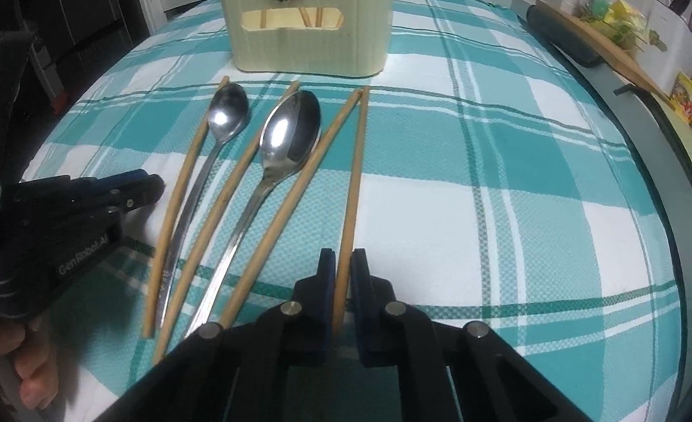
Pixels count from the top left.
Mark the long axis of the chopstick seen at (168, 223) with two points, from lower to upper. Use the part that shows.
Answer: (146, 338) and (211, 113)
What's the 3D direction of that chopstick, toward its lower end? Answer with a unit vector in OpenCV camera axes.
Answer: (0.07, 0.84, -0.54)
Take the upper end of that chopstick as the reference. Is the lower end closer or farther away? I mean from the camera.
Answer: closer
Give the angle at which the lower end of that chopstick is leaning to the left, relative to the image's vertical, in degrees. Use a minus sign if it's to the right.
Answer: 16
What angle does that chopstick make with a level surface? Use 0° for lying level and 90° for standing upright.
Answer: 2 degrees
